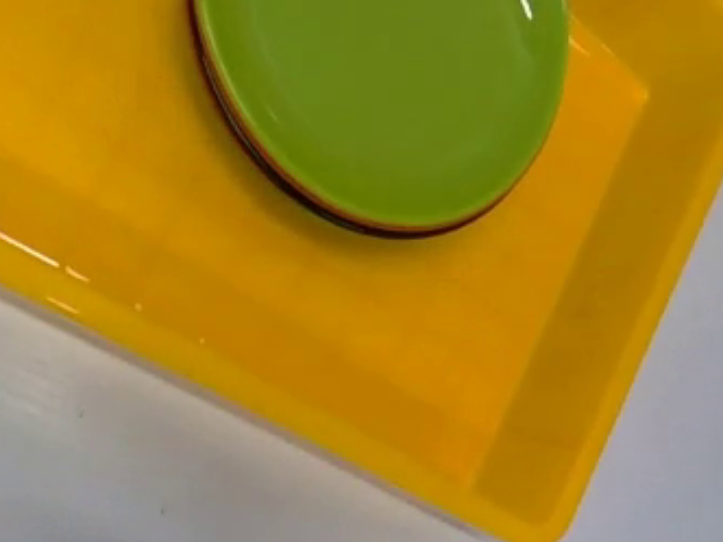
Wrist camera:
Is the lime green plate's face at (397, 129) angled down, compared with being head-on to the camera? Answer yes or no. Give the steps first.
Normal (right, down, forward): (0.40, -0.22, -0.89)
Result: No.
